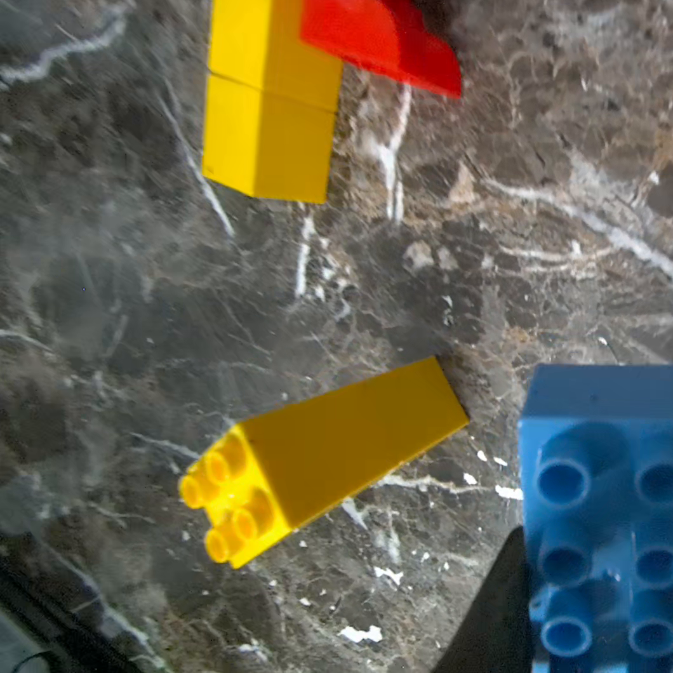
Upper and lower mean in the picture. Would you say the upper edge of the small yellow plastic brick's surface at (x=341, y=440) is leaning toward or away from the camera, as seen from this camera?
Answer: away
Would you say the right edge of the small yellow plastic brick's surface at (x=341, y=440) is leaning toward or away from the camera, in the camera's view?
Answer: away
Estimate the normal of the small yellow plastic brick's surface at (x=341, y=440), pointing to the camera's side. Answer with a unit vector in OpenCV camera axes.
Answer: x=0.47, y=-0.48, z=-0.74
